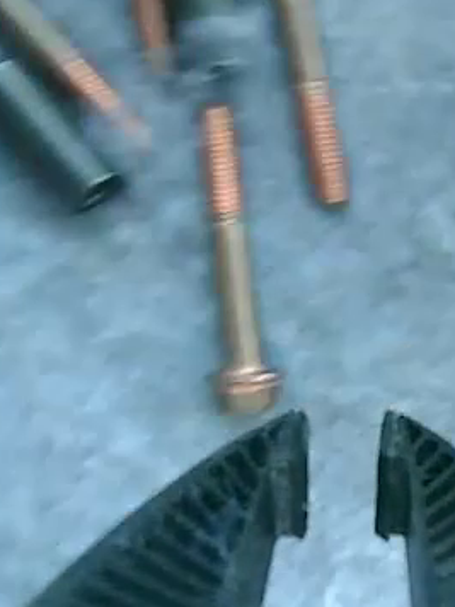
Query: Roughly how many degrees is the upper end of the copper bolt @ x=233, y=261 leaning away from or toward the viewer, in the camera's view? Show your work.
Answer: Ends: upper x=214, y=104; lower x=250, y=413
Axis, lower to upper (right, down, forward): x=-0.12, y=-0.99, z=0.02
Result: Away by 5 degrees
